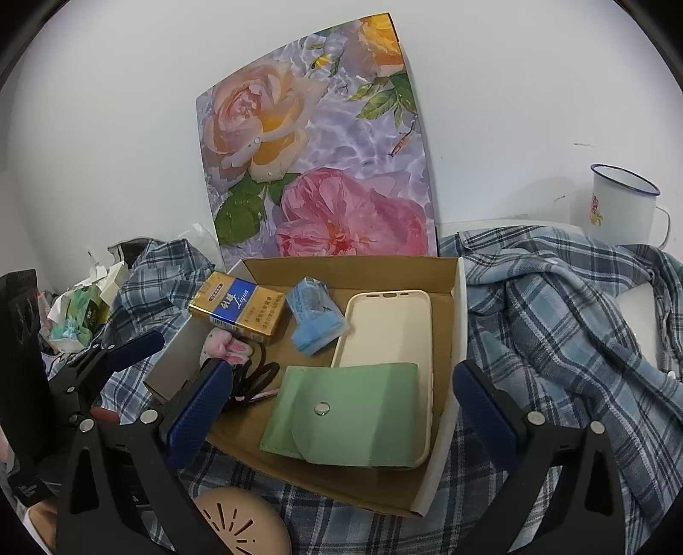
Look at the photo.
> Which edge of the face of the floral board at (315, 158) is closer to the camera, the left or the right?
the right edge
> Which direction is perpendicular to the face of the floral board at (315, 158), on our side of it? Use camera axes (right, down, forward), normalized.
x=-0.36, y=0.34, z=-0.87
